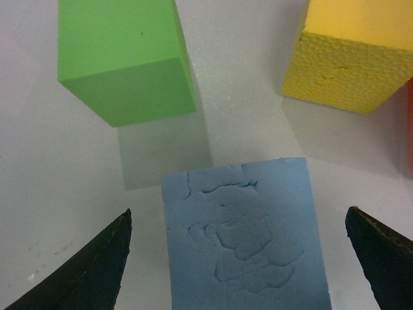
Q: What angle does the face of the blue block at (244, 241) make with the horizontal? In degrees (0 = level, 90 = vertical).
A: 0°
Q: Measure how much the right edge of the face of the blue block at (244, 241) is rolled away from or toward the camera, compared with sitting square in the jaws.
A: toward by 6°
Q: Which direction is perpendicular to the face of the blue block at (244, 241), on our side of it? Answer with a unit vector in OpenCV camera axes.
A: (-0.09, -0.28, -0.96)
